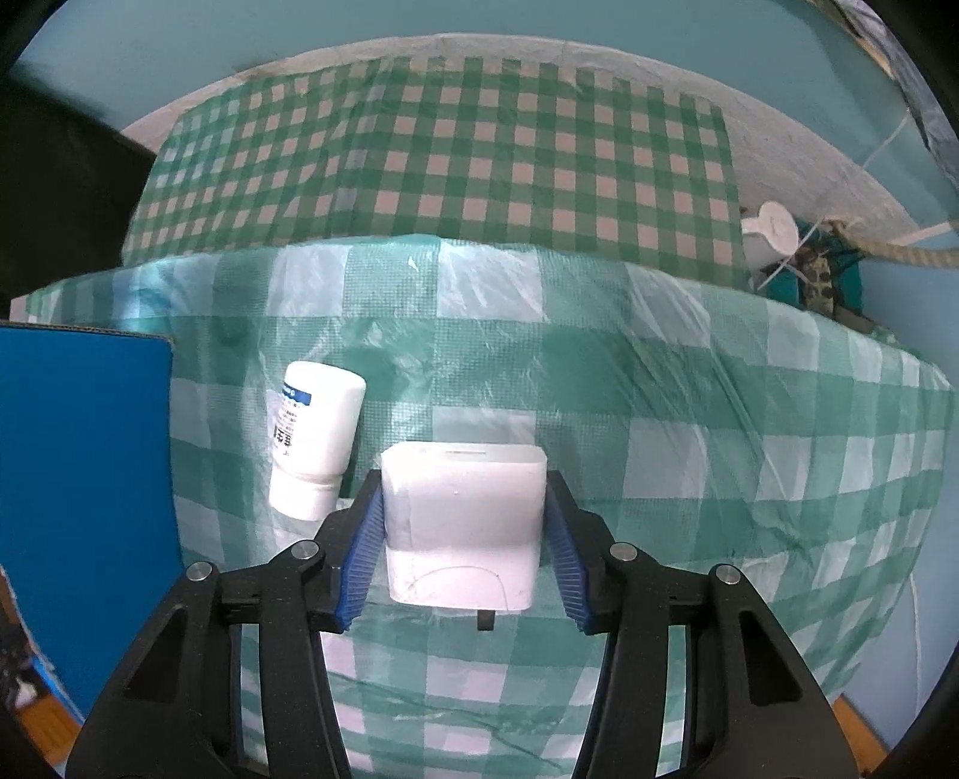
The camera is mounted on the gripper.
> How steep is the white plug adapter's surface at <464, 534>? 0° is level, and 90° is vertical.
5°
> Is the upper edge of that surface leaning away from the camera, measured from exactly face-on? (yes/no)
no
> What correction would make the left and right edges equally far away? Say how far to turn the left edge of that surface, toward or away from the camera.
turn it 2° toward the camera
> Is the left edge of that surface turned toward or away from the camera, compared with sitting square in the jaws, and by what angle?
2° away
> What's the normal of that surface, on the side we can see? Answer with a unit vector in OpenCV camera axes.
[0.00, 0.10, -0.99]
